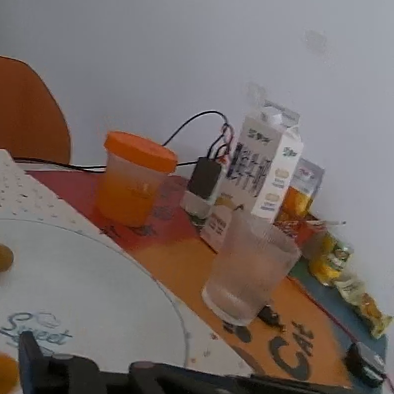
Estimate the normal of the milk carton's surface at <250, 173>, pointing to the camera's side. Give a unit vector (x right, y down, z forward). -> [-0.65, -0.10, -0.75]
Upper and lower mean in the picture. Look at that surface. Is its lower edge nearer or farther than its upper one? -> nearer
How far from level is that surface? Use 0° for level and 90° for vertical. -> 90 deg
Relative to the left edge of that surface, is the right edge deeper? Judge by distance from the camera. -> no
